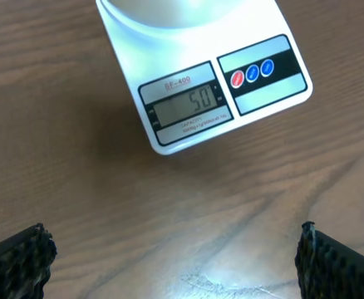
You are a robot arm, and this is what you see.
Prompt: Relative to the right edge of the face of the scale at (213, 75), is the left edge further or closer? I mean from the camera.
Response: closer

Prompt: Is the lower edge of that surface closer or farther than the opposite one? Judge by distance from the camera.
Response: closer

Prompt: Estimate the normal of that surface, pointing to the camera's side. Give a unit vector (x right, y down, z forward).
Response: [0.12, -0.09, -0.99]

